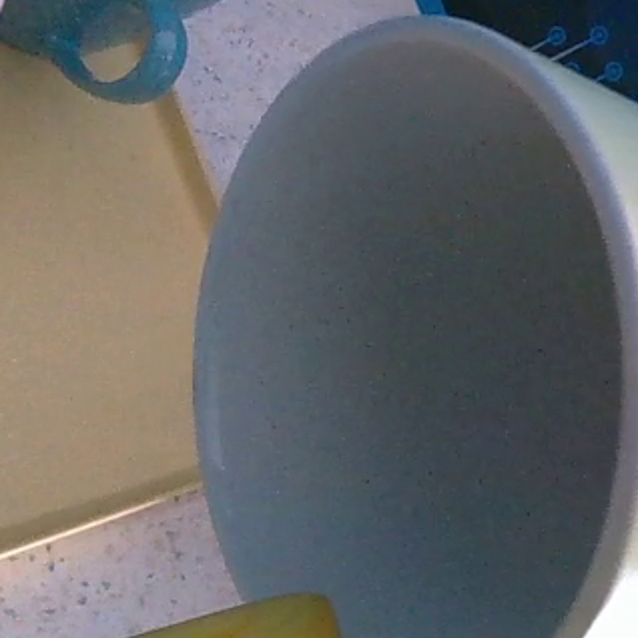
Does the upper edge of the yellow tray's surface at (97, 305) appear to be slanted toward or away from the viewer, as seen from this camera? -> Away.
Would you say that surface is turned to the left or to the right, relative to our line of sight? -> Right.
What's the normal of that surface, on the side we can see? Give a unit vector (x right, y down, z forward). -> (0.70, -0.35, -0.63)
